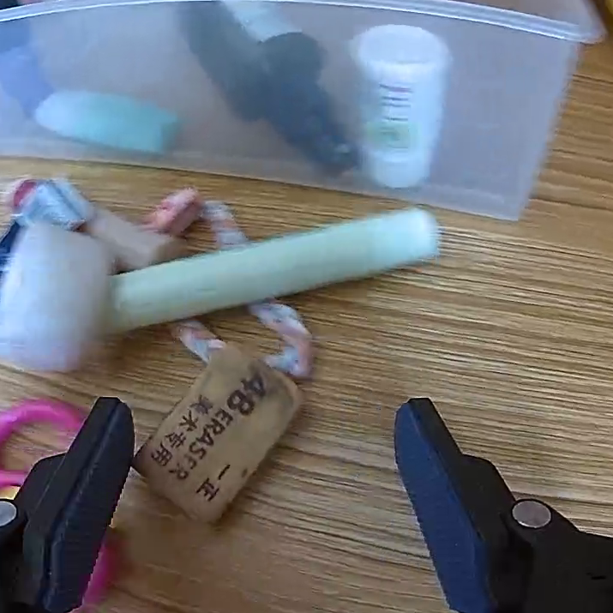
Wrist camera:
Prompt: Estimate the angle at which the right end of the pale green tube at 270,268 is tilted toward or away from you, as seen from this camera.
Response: 8 deg away from me.

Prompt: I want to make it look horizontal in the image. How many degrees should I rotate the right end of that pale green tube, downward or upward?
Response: Turn it 13 deg downward.

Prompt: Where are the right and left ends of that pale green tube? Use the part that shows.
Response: 438,228 and 103,308

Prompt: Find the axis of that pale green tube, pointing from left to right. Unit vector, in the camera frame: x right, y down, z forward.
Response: x=0.96, y=-0.24, z=0.18

